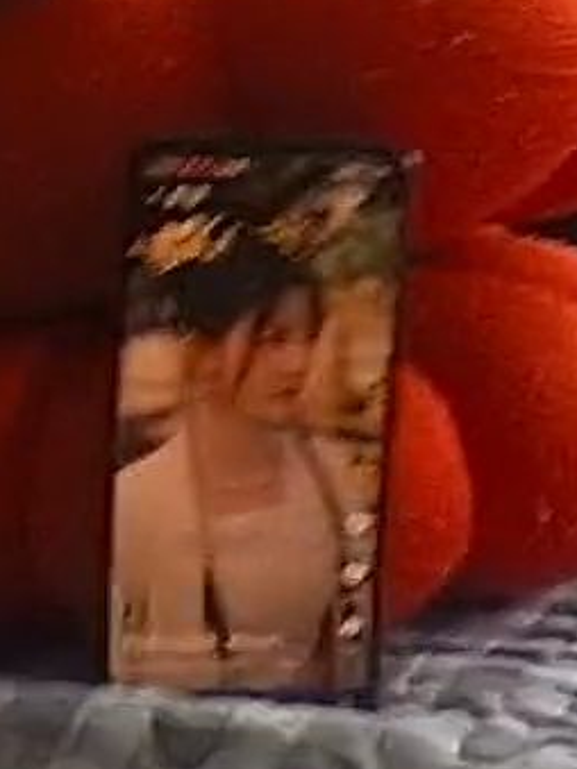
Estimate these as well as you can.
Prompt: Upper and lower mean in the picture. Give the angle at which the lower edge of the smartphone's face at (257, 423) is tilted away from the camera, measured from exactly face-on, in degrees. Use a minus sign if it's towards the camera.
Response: 0

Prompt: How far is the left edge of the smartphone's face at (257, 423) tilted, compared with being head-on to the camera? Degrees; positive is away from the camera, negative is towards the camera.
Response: -2

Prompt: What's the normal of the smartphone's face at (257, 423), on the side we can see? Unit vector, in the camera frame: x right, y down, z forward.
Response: (0.05, -0.02, -1.00)

